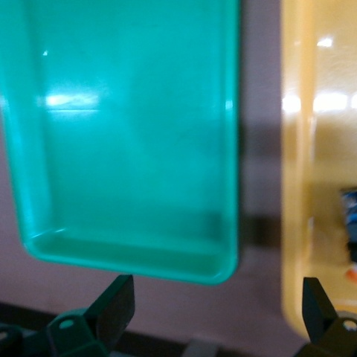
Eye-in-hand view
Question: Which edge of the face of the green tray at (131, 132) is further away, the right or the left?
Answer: left

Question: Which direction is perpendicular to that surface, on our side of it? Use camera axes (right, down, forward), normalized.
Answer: [-0.42, 0.19, -0.89]

